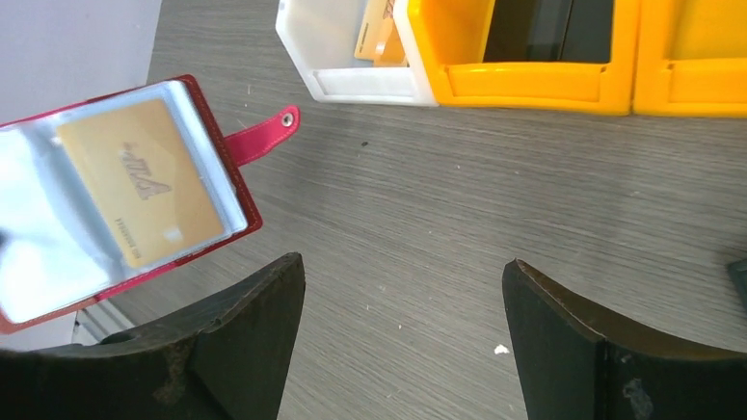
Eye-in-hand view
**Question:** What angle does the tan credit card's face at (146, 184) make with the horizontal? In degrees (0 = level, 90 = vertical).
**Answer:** 59 degrees

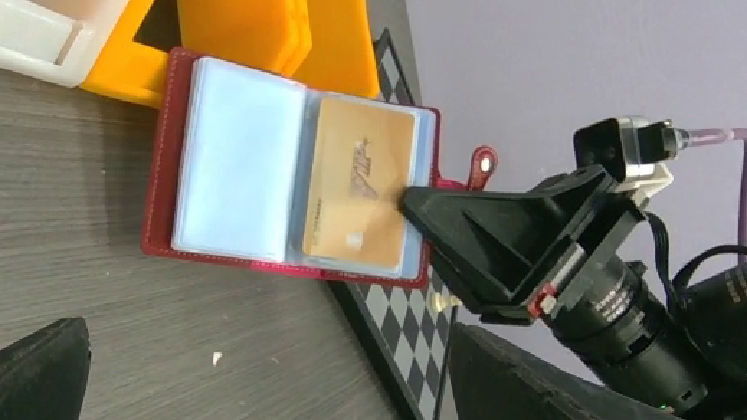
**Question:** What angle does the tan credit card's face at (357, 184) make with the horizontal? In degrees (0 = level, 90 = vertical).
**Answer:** 46 degrees

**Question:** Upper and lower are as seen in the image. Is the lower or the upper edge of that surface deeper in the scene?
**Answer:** Upper

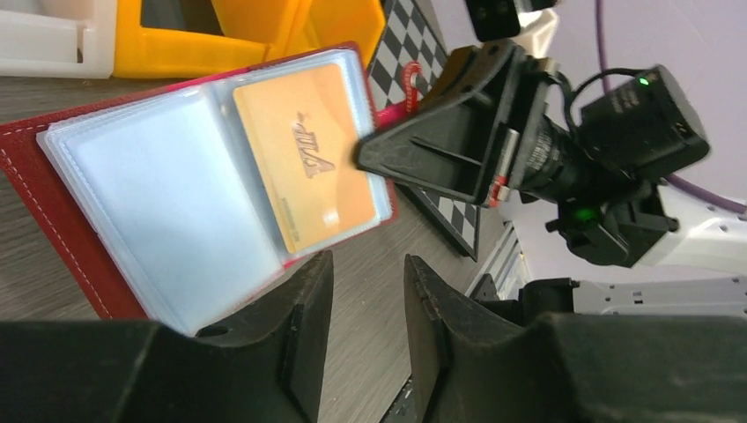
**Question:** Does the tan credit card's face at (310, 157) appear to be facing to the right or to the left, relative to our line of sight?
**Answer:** Right

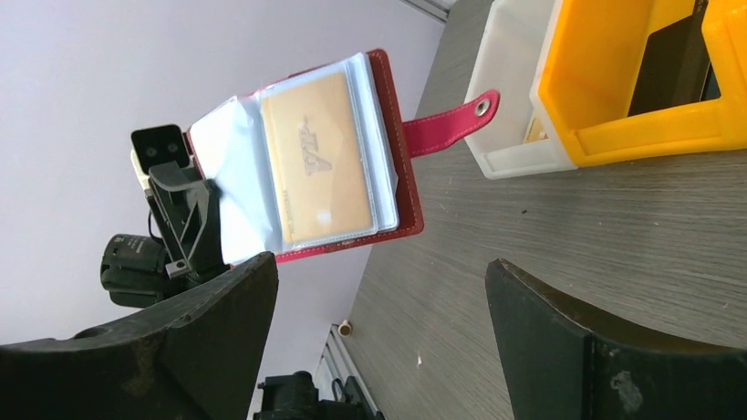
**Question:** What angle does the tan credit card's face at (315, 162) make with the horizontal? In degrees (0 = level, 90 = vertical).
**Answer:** 48 degrees

